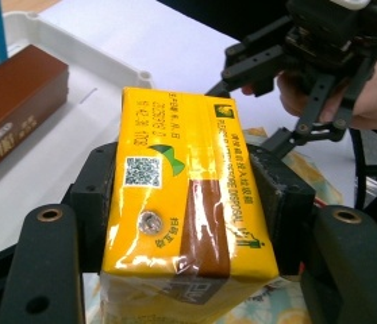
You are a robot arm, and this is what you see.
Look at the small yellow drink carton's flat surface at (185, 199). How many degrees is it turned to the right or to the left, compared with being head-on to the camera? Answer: 14 deg to the right.
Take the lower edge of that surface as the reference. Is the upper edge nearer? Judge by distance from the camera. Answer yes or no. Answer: No.
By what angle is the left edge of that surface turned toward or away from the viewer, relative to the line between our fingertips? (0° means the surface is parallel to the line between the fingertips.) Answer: 6 deg toward the viewer.
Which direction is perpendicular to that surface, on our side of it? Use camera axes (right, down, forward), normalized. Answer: x=0.21, y=-0.60, z=-0.77
